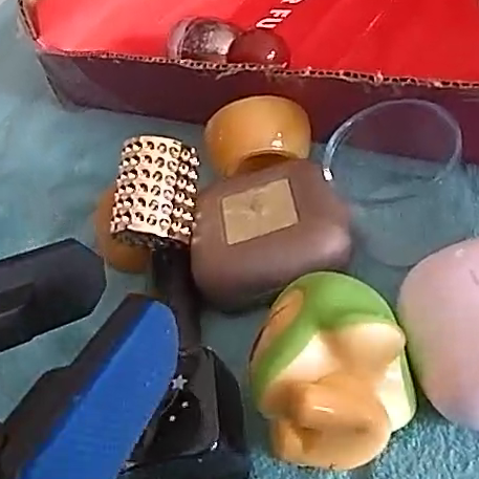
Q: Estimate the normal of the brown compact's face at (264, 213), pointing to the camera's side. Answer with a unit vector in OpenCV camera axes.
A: x=-0.34, y=-0.67, z=-0.66
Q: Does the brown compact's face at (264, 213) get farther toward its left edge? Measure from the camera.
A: Yes
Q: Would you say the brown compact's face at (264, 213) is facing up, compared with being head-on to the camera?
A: Yes
